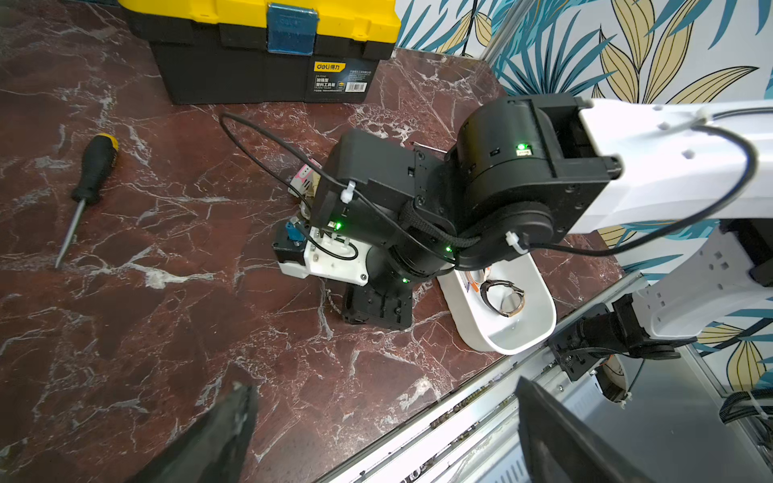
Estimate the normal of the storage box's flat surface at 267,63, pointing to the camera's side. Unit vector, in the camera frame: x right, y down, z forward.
[0.36, 0.92, -0.15]
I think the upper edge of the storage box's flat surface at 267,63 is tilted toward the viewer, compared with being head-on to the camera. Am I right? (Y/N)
Y
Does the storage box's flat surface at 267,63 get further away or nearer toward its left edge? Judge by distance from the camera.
Nearer.
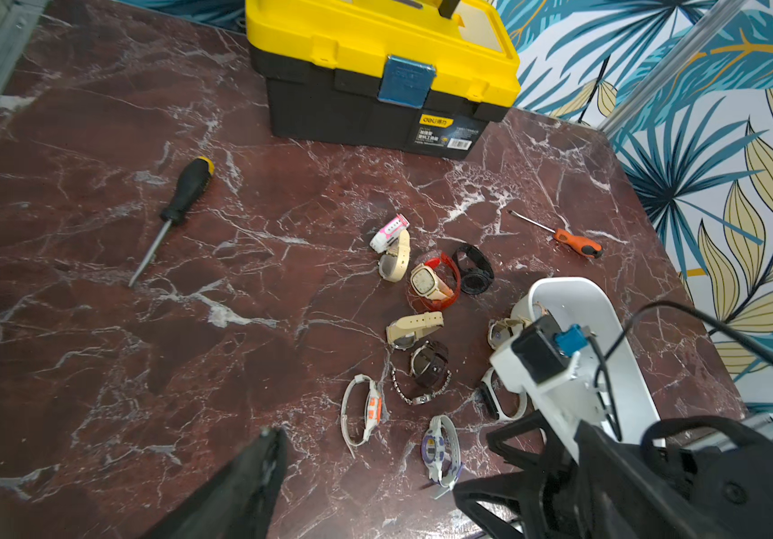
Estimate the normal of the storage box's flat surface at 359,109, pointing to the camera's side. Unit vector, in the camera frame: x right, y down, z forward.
[0.13, 0.96, -0.26]
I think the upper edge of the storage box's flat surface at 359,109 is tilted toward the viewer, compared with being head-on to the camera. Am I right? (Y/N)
Y
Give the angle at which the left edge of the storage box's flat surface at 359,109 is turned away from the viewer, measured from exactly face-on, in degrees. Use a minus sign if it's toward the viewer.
-6
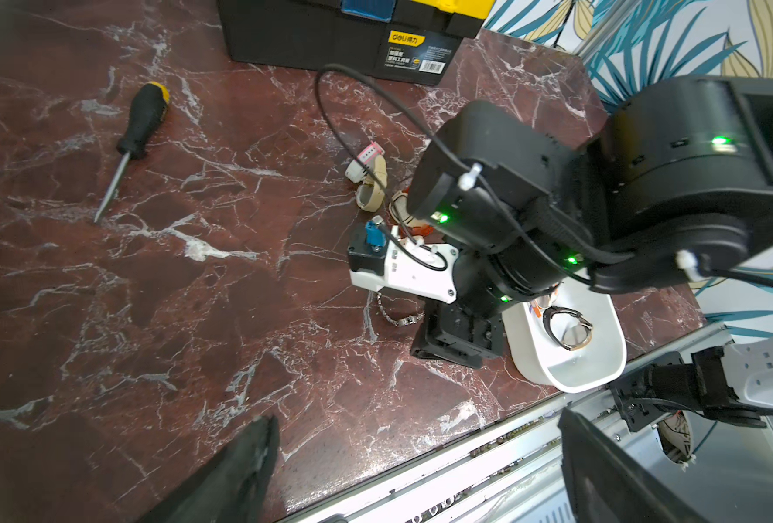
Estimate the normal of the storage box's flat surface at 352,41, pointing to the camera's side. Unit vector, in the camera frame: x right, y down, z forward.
[0.23, 0.96, -0.18]
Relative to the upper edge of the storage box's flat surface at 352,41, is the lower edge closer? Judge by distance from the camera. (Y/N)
N
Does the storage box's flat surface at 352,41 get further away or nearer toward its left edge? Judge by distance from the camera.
Nearer.
